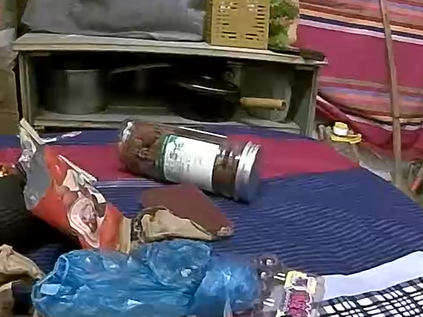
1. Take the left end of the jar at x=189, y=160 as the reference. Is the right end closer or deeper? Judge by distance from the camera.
Closer
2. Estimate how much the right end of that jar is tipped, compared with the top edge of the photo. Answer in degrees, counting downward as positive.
13
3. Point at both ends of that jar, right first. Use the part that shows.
x=261, y=177 and x=116, y=144
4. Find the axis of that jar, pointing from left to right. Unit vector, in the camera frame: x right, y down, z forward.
x=0.93, y=0.20, z=-0.30
